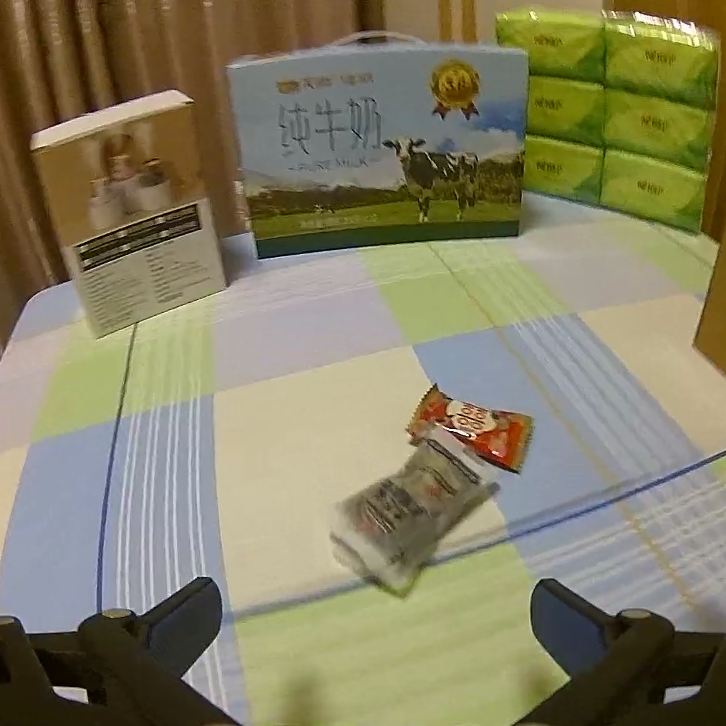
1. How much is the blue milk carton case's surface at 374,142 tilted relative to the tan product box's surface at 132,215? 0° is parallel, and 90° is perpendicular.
23 deg.
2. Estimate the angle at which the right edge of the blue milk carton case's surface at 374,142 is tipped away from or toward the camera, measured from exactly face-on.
6 deg away.
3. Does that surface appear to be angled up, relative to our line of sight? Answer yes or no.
No.
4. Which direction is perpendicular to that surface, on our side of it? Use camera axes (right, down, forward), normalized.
(0.09, 0.57, -0.82)
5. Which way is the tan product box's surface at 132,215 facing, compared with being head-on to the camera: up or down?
Down.
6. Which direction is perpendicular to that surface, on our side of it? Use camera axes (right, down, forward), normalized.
(0.48, 0.49, -0.73)
